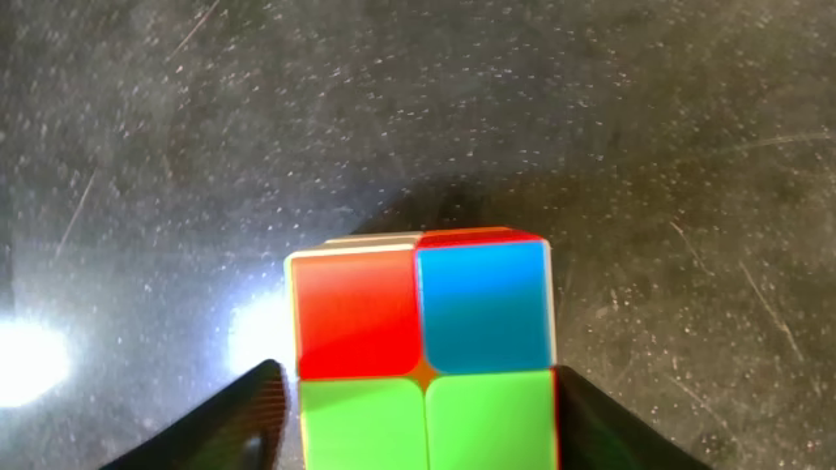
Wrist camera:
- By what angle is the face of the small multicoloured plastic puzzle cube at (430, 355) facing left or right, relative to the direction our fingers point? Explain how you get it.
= Normal (right, down, forward): [-0.01, 0.02, -1.00]
Fingers: [0.06, -0.56, 0.83]
Result: 4 degrees right
